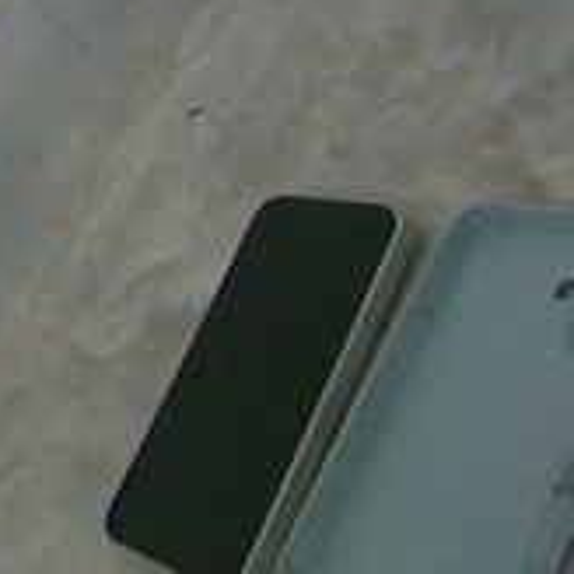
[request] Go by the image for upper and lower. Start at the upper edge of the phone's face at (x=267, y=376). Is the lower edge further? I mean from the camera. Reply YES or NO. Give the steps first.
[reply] Normal (right, down, forward): x=-0.63, y=-0.52, z=-0.58
Result: NO
